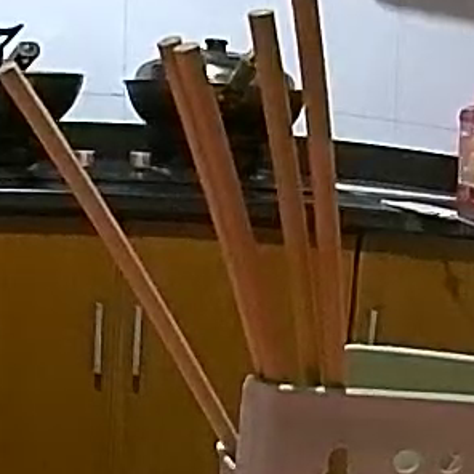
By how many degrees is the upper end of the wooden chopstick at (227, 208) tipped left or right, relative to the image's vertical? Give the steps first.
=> Ends: upper (173, 37); lower (275, 382)
Result: left by 16°
